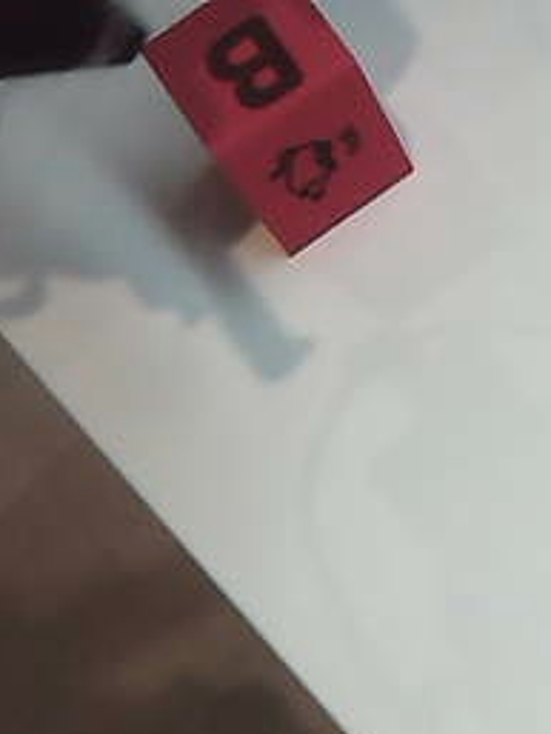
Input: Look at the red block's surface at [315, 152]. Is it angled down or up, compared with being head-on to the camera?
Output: Down
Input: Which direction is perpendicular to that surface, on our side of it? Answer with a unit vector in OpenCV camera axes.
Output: (0.39, 0.68, -0.62)
